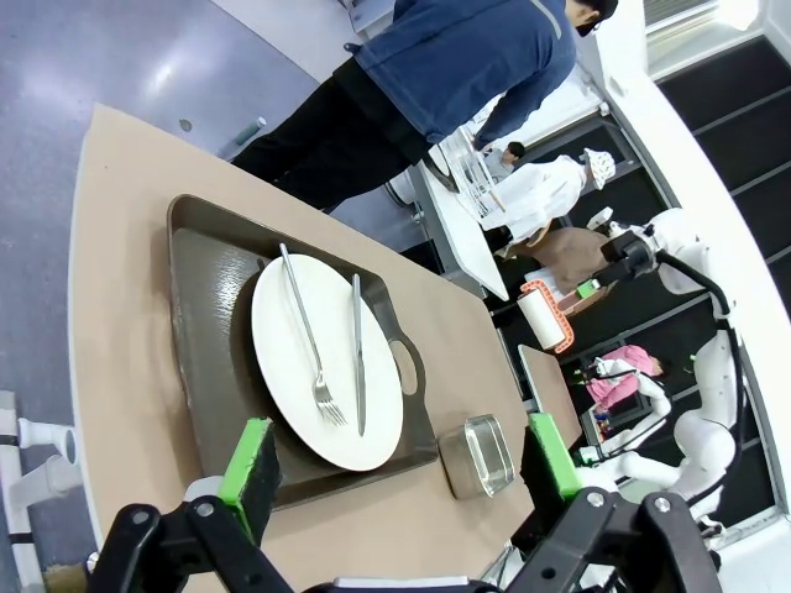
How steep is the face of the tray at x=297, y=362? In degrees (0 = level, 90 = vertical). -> 4°
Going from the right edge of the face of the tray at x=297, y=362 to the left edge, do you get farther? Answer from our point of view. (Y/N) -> N
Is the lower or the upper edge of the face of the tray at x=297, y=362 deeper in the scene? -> the upper edge
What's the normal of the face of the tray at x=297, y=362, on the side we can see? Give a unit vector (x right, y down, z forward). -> (0.79, -0.43, -0.43)
